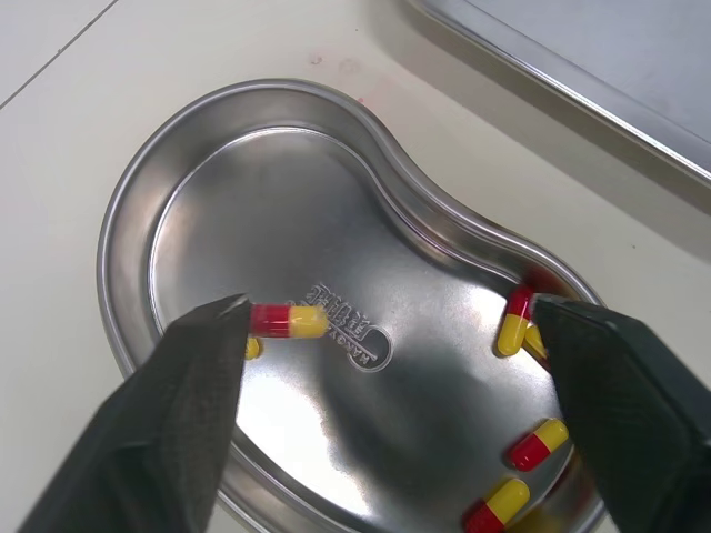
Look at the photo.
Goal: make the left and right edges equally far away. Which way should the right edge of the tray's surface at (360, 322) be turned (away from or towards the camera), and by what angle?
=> Turn it 6 degrees away from the camera
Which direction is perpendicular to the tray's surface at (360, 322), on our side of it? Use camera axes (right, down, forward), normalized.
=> (-0.12, -0.21, -0.97)
